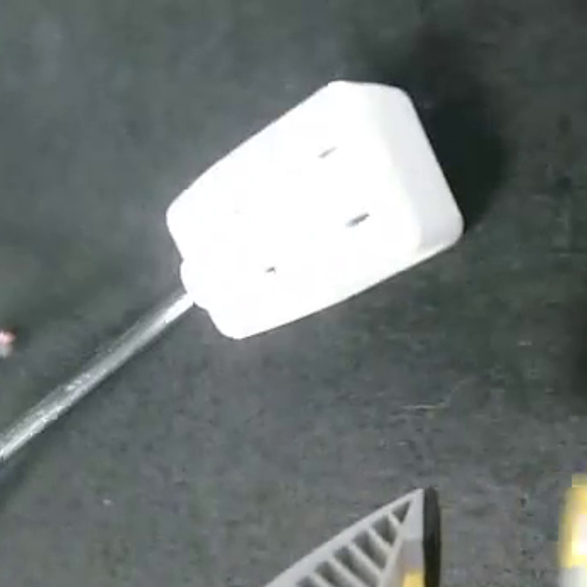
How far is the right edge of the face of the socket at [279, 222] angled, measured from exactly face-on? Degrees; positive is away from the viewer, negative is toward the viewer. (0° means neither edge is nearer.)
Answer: -36
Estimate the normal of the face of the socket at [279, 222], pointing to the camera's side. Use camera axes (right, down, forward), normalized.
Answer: (-0.57, 0.17, -0.80)
